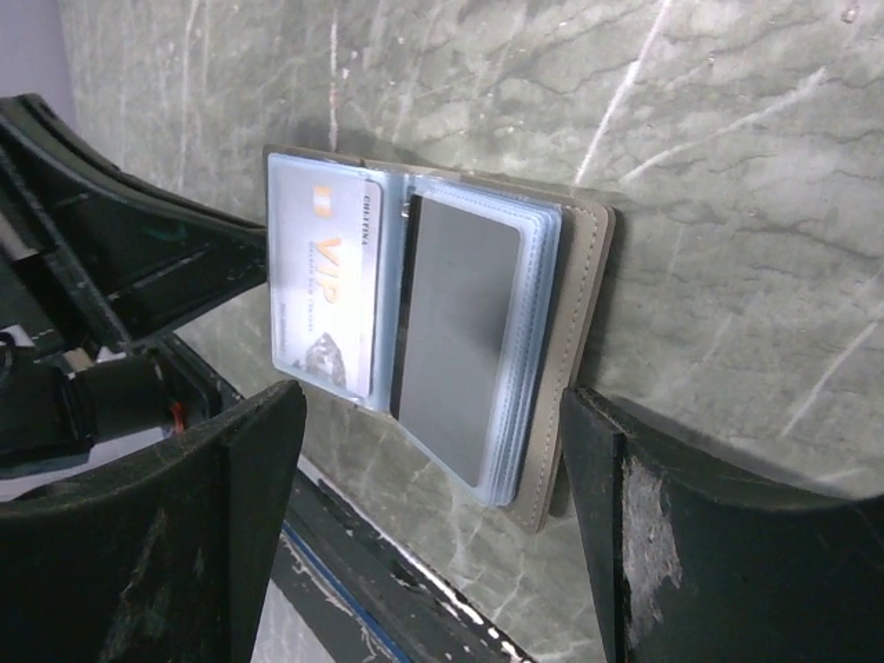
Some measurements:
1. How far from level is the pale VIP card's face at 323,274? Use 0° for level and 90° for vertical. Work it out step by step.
Normal (right, down, forward): [-0.59, 0.26, -0.77]
Up: [-0.73, 0.18, -0.65]
Result: 11 degrees
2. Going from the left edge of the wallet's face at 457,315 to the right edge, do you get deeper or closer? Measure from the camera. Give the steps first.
Normal (right, down, forward): [-0.77, 0.16, -0.62]
Result: closer
